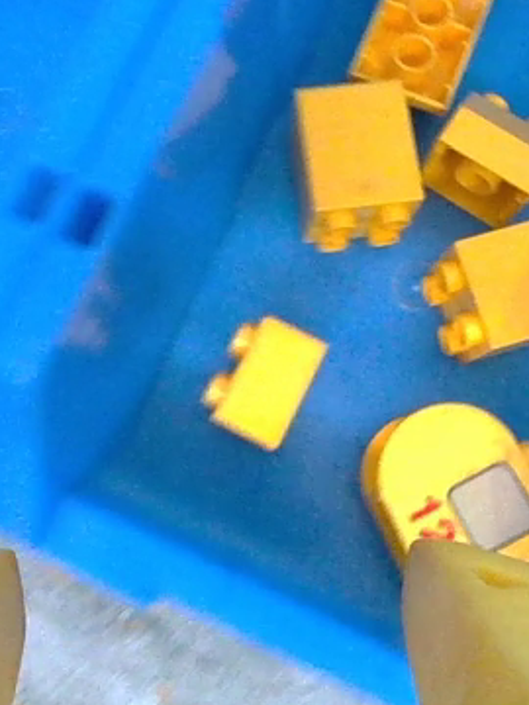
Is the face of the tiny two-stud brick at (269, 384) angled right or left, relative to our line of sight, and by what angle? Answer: right by 3 degrees
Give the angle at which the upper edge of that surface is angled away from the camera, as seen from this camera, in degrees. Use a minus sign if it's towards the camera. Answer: 6
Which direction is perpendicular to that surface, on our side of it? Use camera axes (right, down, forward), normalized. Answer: [0.04, -0.15, -0.99]
